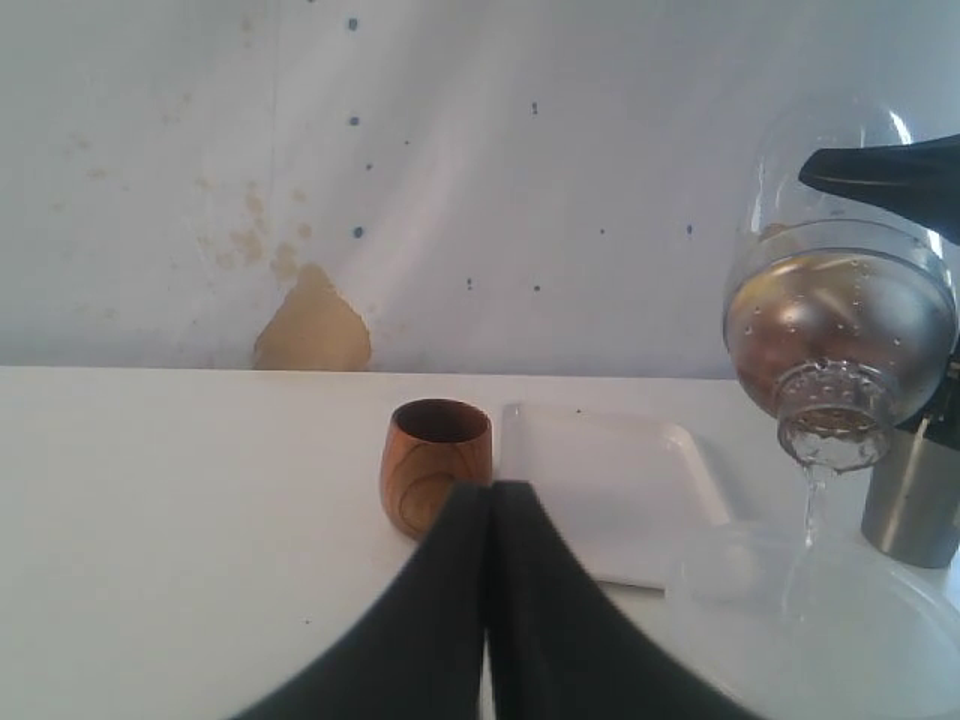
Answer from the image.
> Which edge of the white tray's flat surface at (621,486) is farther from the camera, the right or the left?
right
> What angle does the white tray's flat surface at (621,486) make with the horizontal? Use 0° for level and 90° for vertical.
0°
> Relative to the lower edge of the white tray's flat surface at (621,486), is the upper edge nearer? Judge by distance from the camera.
nope
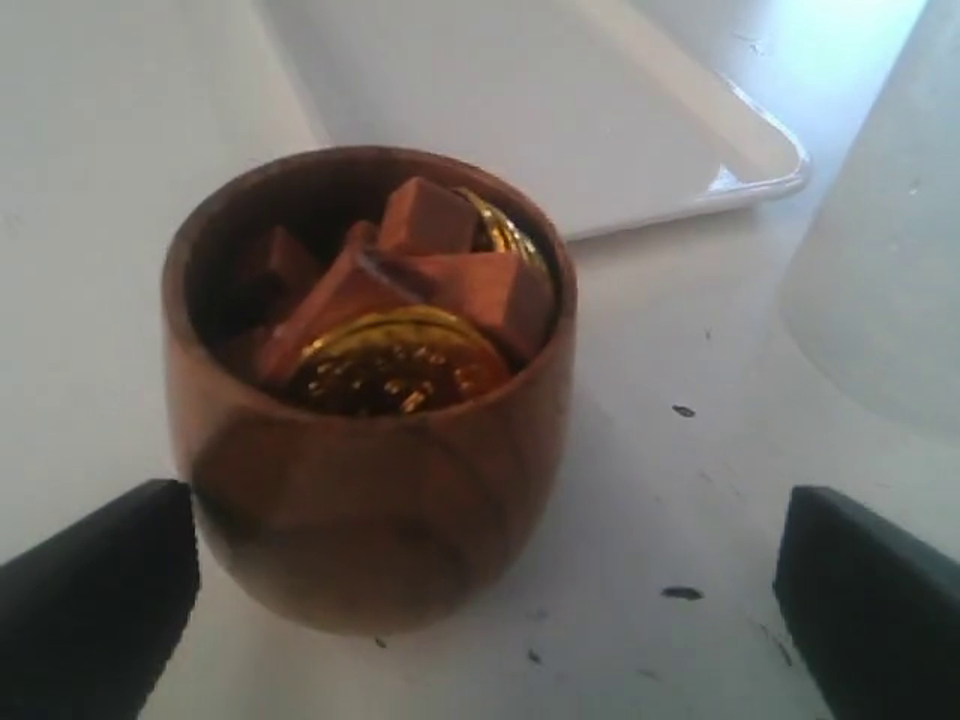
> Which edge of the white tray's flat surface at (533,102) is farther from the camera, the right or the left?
right
